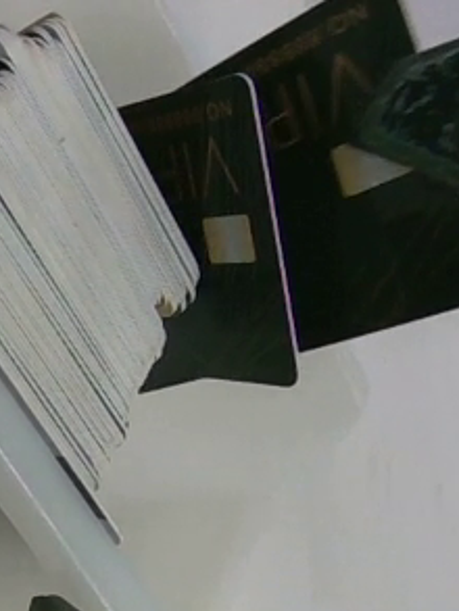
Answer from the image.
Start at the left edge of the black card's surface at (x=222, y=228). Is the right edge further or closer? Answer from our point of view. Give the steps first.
Normal (right, down, forward): x=-0.54, y=0.19, z=-0.82
Result: closer
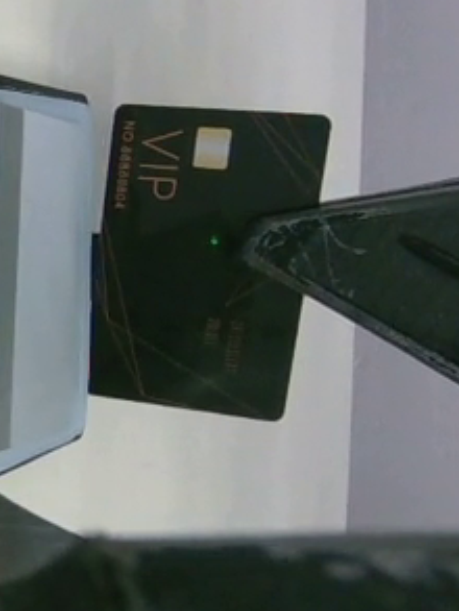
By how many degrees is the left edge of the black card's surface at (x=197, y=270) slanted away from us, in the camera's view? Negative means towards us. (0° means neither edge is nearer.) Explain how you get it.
Normal (right, down, forward): x=0.06, y=0.19, z=-0.98
Result: -2
